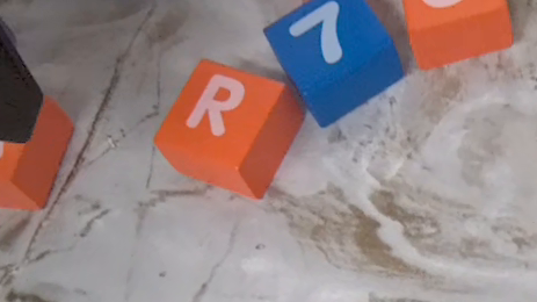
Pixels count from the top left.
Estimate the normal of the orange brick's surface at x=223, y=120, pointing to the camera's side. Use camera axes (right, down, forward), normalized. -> [-0.37, -0.56, -0.74]
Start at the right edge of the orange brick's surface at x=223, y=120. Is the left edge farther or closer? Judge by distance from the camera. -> farther
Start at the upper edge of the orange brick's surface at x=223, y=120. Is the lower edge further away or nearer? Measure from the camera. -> nearer
